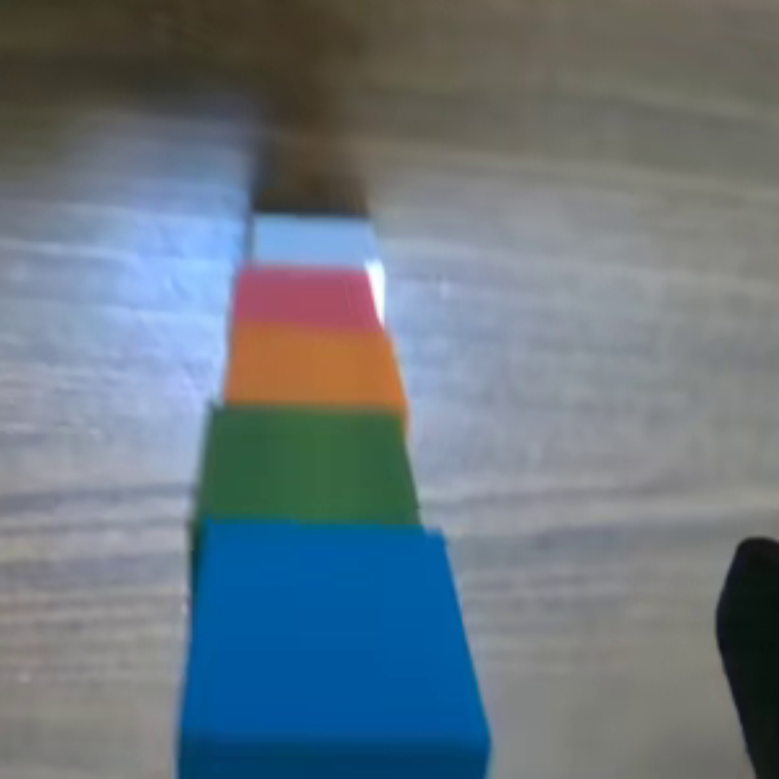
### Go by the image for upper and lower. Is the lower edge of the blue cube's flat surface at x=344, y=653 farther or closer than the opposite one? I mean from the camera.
closer

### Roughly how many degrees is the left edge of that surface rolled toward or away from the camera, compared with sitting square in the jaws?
1° away

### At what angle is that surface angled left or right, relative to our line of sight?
3° right

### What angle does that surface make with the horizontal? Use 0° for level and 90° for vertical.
83°

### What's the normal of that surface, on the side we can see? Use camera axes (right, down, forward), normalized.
x=0.06, y=-0.81, z=-0.58

